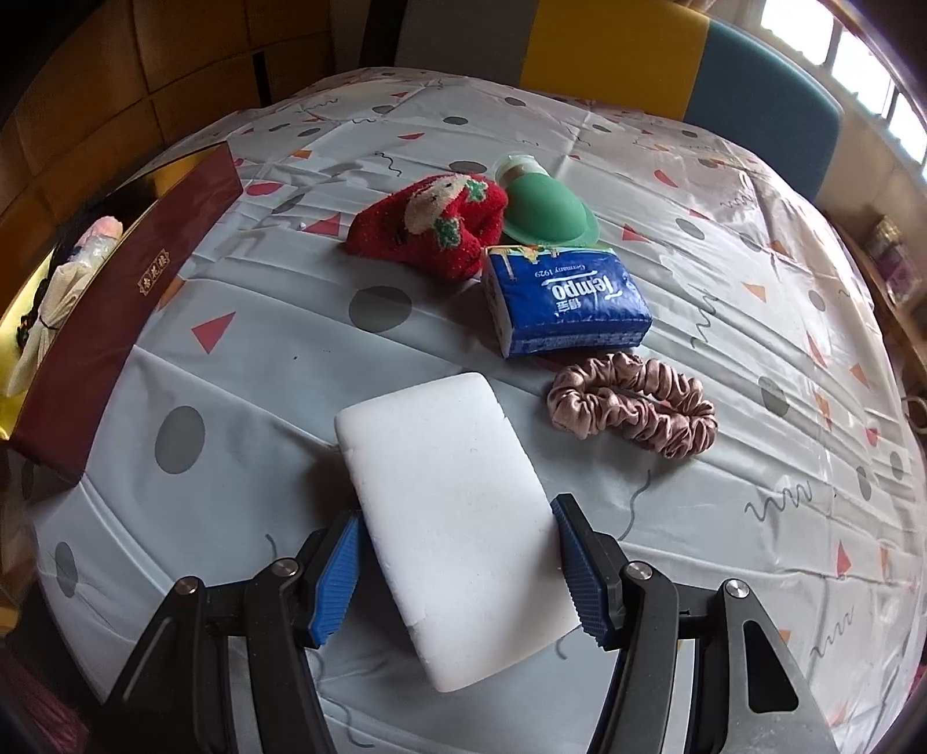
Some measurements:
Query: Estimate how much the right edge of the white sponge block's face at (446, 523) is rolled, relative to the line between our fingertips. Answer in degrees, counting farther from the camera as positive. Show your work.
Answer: Normal (right, down, forward): [0.12, -0.54, -0.83]
Line between the fingertips: [1.00, 0.00, 0.01]
Result: 7
